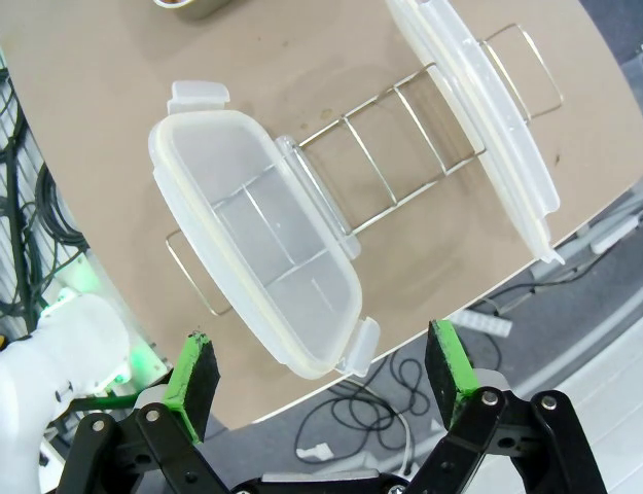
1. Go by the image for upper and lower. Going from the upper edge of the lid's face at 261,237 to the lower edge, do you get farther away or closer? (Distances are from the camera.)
Closer
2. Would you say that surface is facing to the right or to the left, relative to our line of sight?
To the right
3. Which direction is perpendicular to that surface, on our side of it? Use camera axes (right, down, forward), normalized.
(0.80, -0.46, -0.37)
